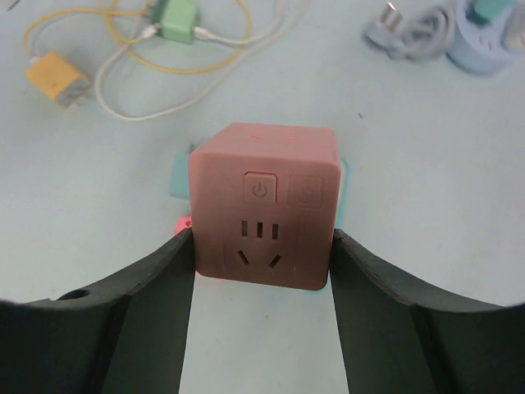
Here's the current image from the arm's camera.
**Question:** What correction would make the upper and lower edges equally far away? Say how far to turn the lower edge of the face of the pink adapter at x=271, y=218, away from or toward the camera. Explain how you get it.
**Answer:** Normal (right, down, forward): (-0.11, 0.34, -0.93)
Result: turn it toward the camera by 24 degrees

